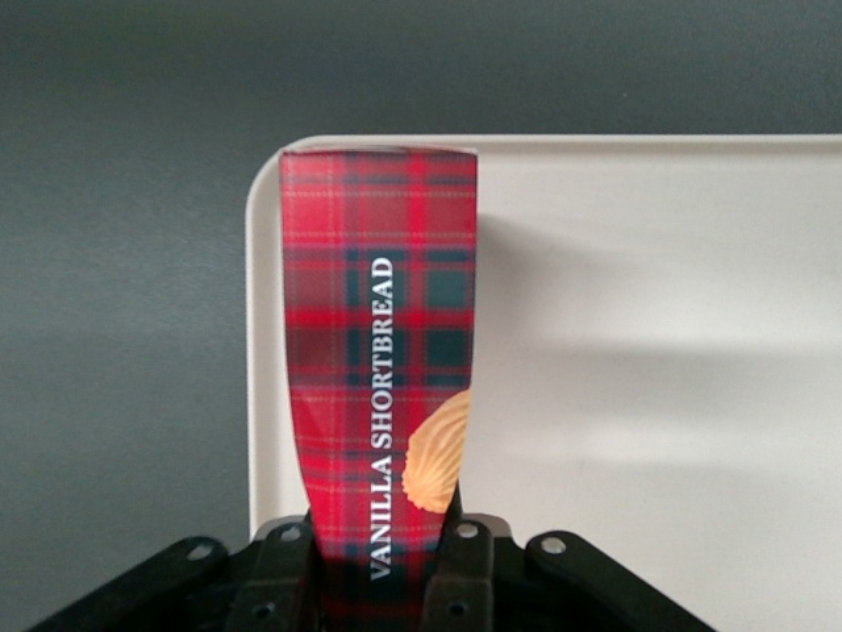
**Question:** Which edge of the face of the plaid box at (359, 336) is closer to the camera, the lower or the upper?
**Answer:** upper

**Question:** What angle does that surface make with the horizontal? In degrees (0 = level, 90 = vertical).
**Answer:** 5°

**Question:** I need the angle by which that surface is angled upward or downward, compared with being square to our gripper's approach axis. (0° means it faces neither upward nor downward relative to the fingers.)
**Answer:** 3° up

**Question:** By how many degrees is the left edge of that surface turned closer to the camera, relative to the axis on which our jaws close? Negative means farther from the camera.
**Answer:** 1

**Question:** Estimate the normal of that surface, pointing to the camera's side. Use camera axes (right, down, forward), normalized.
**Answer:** (0.01, 0.10, -0.99)

